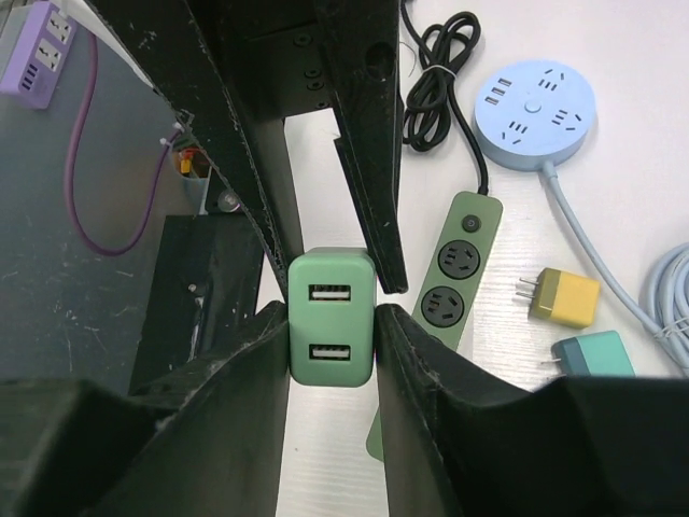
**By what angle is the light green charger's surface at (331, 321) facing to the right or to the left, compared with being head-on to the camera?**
3 degrees to the left.

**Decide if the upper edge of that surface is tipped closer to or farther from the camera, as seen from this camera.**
Closer to the camera.

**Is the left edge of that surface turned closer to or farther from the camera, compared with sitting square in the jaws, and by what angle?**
1 degree farther from the camera.

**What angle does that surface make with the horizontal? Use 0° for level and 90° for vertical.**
25 degrees.

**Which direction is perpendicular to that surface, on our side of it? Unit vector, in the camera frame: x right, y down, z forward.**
(-0.02, 0.07, -1.00)

